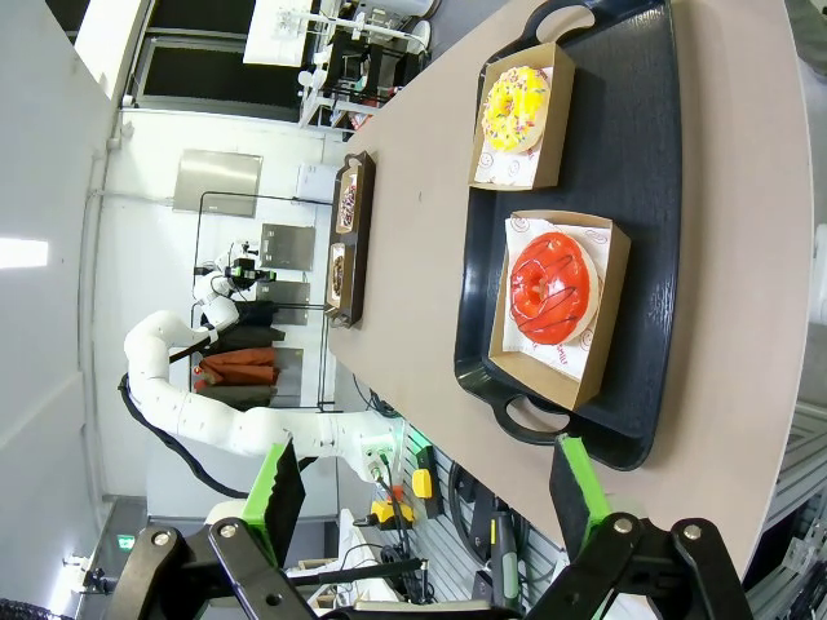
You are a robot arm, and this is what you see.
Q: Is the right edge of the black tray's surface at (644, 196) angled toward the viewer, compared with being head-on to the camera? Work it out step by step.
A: Normal (right, down, forward): x=-0.91, y=-0.06, z=-0.41
Result: Yes
